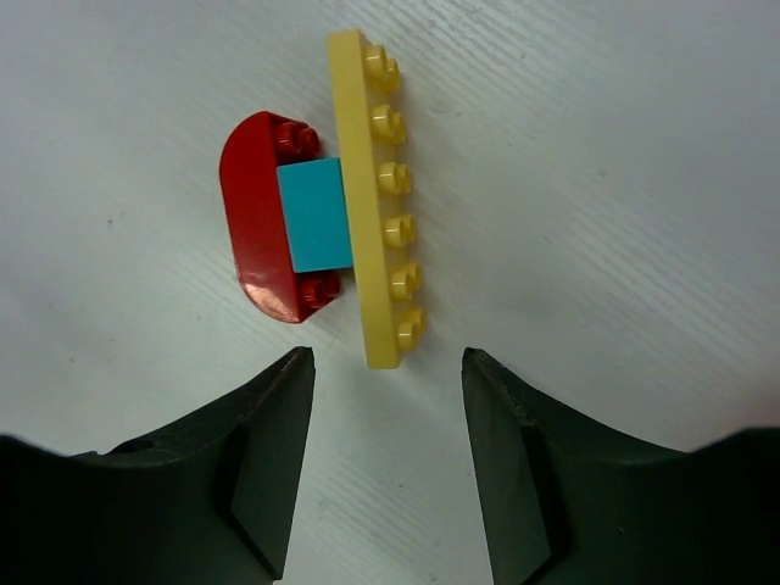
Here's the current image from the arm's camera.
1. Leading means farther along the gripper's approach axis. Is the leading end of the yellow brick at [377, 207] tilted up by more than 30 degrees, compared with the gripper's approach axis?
yes
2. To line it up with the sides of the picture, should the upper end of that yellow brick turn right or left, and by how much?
turn it 7 degrees right
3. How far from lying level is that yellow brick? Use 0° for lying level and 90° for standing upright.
0 degrees
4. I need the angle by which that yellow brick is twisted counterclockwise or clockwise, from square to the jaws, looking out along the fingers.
8 degrees counterclockwise
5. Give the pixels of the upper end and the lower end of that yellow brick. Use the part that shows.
[356, 29] and [396, 367]
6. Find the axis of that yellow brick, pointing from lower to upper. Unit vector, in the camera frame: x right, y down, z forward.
[-0.11, -0.97, -0.20]
